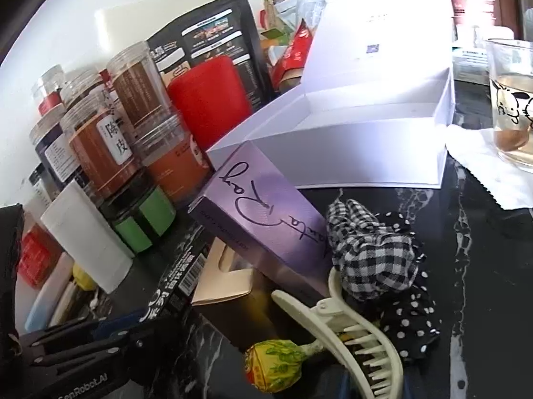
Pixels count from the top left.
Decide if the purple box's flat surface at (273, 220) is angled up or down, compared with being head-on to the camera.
Up.
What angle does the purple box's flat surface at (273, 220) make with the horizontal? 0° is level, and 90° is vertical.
67 deg.
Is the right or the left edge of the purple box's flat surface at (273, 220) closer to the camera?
Left.
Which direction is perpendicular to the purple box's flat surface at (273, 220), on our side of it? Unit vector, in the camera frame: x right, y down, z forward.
(0.62, -0.46, -0.63)
